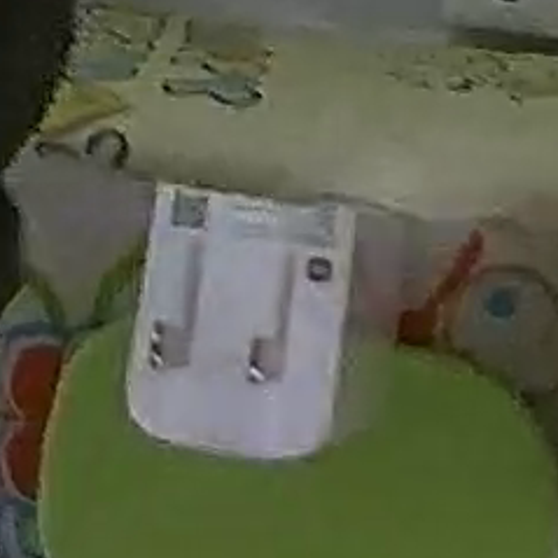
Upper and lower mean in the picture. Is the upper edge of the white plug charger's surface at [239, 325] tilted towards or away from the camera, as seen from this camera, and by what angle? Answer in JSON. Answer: {"direction": "away", "degrees": 2}
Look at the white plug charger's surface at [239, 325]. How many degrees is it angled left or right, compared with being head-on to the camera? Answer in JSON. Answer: {"direction": "left", "degrees": 14}
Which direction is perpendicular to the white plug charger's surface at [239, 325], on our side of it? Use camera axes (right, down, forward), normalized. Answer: (-0.22, -0.07, -0.97)
